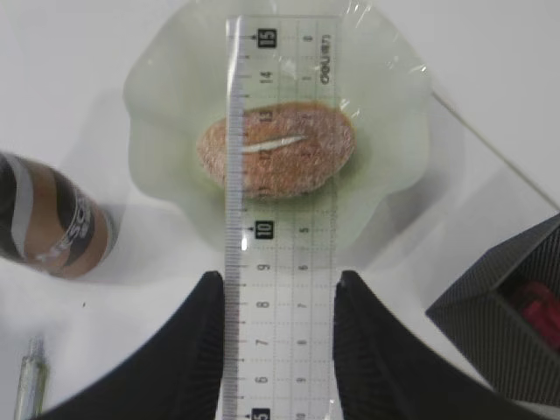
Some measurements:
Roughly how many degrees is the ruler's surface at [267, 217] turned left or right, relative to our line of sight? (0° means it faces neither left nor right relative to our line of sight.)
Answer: Right by 1 deg
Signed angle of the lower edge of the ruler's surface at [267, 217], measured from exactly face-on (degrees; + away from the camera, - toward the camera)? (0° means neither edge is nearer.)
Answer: 8
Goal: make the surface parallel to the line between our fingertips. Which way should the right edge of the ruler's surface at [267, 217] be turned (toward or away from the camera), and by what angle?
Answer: Turn it toward the camera by 1 deg
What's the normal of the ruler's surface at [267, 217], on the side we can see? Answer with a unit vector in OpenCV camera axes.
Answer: (0.05, 0.11, -0.99)
